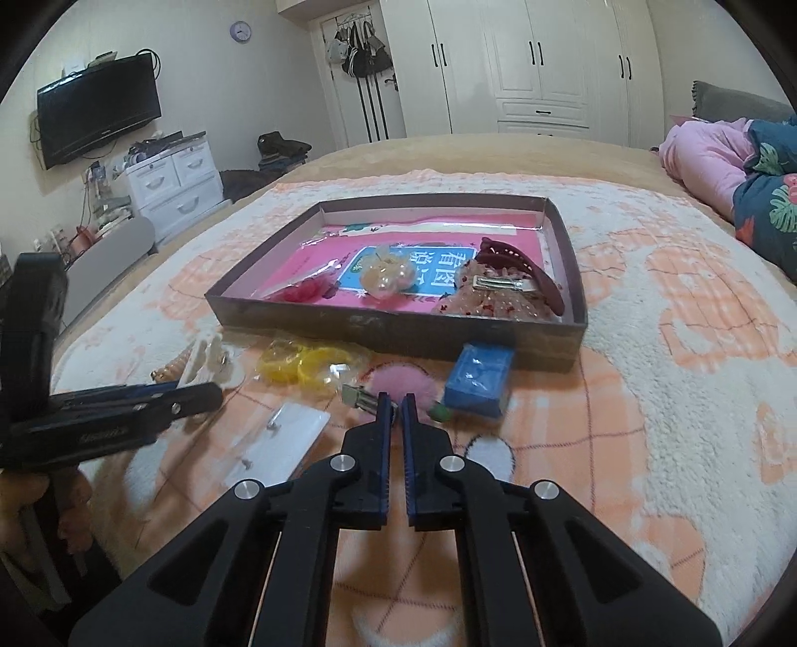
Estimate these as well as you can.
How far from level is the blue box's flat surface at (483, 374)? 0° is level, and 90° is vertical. 3 degrees
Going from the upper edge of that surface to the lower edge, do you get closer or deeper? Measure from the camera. closer
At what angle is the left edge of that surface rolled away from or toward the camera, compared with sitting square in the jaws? 7 degrees away from the camera
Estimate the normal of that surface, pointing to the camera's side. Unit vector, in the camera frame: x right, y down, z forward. [-0.11, -0.79, -0.60]
